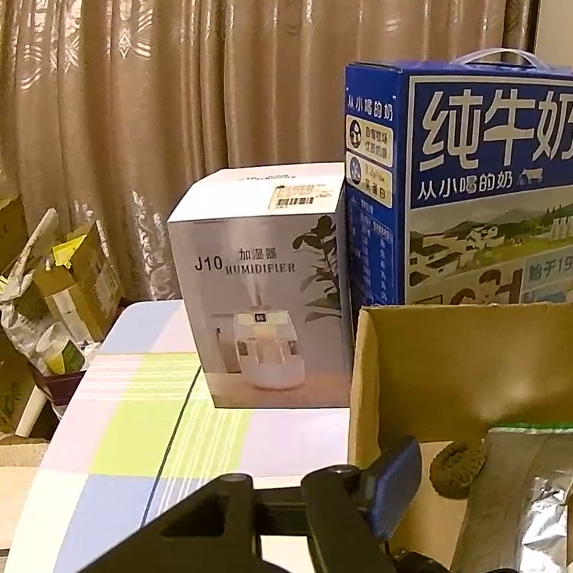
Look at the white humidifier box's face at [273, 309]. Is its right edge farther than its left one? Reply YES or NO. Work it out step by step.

Normal (right, down, forward): (-0.18, 0.48, -0.86)
Result: NO

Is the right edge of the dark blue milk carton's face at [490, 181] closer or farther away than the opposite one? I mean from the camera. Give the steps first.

Normal (right, down, forward): (0.29, 0.40, -0.87)
Result: Farther away.

